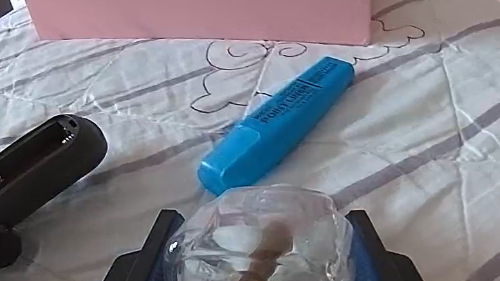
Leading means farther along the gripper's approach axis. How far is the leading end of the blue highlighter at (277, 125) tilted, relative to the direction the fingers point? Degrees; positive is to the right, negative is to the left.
42
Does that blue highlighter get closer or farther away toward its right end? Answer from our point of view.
farther away
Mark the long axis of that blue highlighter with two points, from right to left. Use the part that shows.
(347, 61) and (206, 189)
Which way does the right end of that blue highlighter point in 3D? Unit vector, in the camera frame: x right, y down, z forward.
[0.63, -0.56, 0.53]
